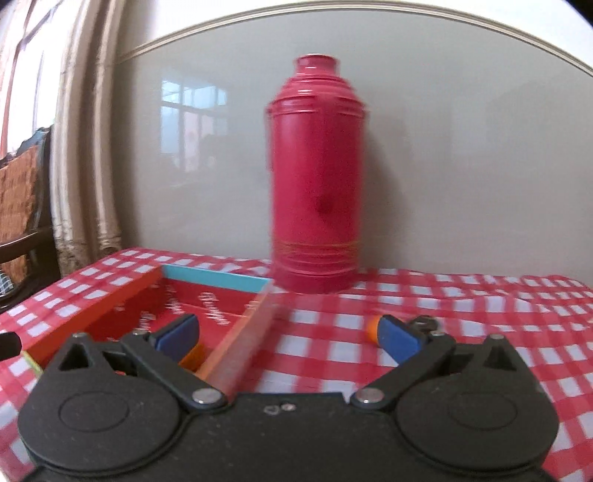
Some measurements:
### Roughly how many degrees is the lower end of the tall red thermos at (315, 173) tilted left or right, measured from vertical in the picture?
Left by 1°.

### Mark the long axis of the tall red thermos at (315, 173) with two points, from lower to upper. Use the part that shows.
(312, 293) and (315, 54)

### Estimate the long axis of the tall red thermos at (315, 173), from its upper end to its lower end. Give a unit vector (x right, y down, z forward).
(0.00, 0.95, 0.30)

